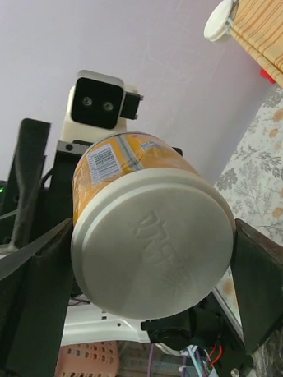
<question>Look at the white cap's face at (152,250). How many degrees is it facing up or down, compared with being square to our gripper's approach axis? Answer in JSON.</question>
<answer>{"direction": "up", "degrees": 30}</answer>
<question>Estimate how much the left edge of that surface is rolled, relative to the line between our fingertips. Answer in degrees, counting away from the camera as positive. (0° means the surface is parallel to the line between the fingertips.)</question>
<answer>-12</answer>
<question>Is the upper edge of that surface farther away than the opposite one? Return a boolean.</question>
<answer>false</answer>
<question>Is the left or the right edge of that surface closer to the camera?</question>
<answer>the left edge</answer>
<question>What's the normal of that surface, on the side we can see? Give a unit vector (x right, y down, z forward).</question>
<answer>(0.16, 0.35, -0.92)</answer>
